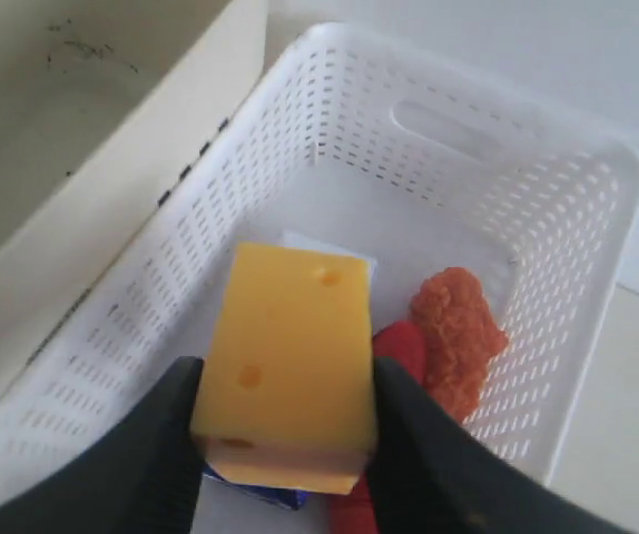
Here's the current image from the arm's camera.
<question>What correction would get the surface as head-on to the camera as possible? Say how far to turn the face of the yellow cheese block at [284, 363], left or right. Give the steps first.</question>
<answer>Normal (right, down, forward): (0.09, -0.67, -0.73)
Result: Turn it 3 deg left</answer>
